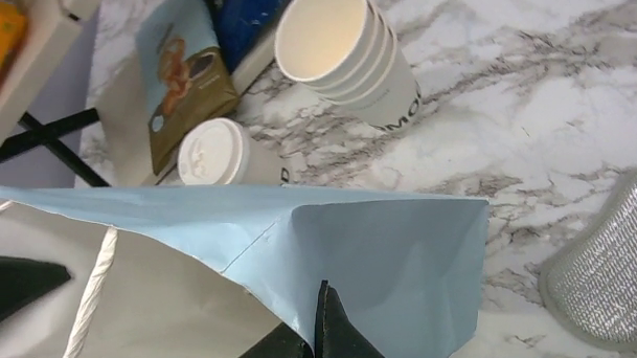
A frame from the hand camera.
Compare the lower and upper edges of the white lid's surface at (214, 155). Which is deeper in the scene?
Upper.
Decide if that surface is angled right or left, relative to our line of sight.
Left.
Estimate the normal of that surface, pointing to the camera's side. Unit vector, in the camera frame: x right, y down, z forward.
[-0.56, -0.31, -0.77]
